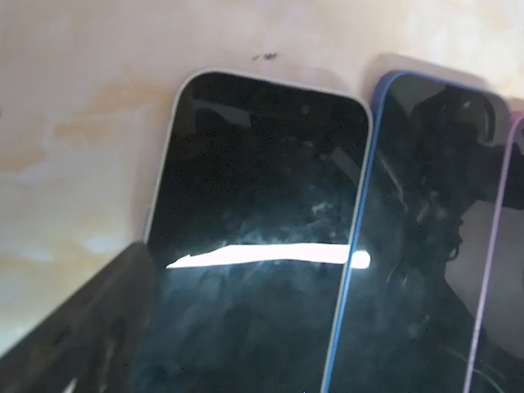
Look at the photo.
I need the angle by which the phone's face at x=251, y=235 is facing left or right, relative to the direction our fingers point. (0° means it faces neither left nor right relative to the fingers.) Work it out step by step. Normal (right, down, forward): [0.23, 0.33, -0.92]
Fingers: [0.13, -0.72, 0.68]
Result: Right by 25°
